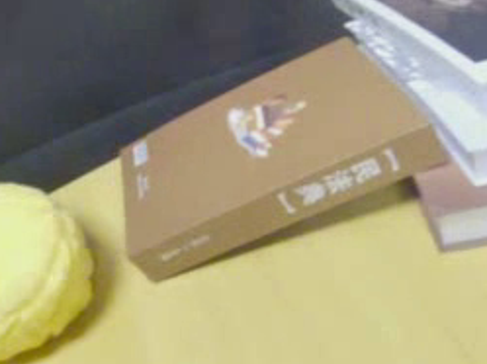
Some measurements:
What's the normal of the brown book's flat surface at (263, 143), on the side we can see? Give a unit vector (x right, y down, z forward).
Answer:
[-0.47, -0.67, -0.58]
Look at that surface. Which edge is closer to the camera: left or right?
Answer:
Right
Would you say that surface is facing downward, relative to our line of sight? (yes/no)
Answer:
No
